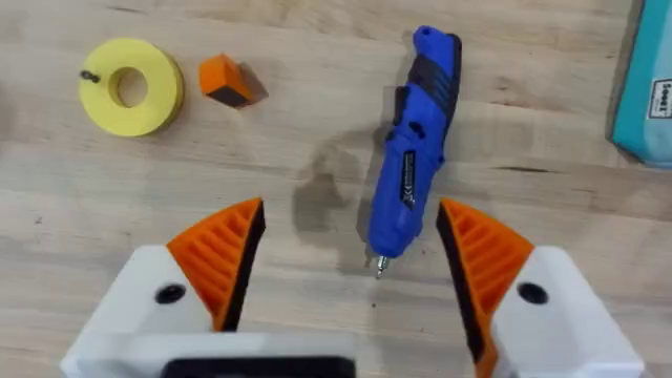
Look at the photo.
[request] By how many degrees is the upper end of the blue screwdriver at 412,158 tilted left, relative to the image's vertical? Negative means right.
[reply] -16
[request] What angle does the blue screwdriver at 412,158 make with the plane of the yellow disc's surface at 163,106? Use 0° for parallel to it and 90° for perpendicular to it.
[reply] 4 degrees.
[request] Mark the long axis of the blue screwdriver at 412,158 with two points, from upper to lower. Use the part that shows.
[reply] 448,30 and 378,277
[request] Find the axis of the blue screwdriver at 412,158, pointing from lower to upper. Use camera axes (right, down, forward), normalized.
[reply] x=0.27, y=-0.96, z=-0.04
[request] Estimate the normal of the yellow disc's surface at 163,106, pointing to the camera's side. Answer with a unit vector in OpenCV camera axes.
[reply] x=-0.01, y=0.10, z=-0.99
